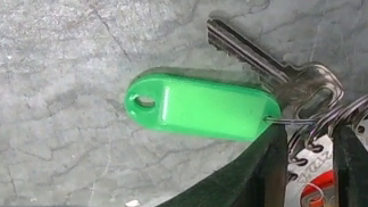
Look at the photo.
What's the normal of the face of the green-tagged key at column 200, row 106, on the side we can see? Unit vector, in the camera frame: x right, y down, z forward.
x=-0.08, y=0.55, z=-0.83

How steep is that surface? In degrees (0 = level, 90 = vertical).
6°

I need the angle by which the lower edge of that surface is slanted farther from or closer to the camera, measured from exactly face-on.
34° farther from the camera

